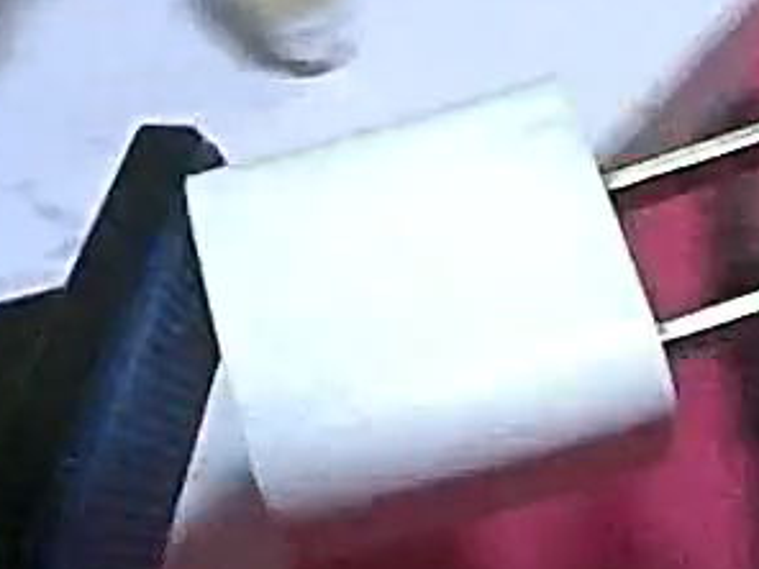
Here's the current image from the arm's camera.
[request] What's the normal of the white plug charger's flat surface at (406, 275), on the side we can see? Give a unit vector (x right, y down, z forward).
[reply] (-0.19, -0.37, -0.91)
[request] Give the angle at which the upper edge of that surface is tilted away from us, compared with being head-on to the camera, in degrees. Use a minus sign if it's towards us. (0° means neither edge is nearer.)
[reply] 22
